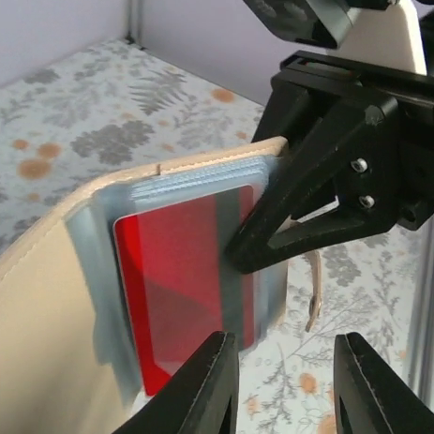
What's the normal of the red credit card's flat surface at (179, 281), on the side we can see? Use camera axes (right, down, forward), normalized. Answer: (0.48, 0.39, -0.79)
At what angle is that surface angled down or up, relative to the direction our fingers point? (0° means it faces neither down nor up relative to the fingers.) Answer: Down by 3°.
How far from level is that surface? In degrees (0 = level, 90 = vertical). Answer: 66°.
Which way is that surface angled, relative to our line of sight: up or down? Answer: Down.
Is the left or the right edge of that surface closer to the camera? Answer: The left edge.
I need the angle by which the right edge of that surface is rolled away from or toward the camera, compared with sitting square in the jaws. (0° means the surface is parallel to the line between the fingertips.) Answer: Away from the camera by 37°.
